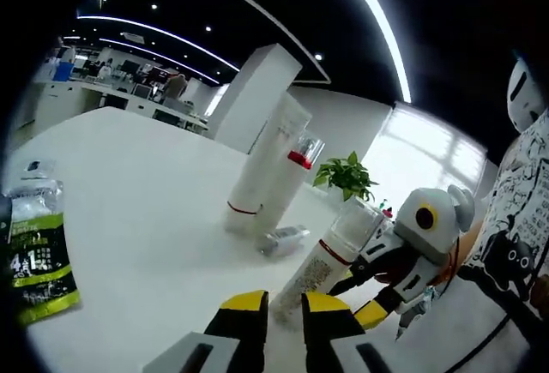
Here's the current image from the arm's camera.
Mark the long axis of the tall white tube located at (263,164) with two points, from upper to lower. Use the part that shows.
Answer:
(298,98) and (231,232)
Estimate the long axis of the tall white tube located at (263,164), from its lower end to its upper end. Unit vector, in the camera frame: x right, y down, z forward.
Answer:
[0.45, -0.88, -0.16]
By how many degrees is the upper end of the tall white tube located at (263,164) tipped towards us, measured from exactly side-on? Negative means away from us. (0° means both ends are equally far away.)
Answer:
6
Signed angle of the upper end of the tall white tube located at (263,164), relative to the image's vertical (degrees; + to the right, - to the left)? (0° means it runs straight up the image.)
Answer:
27
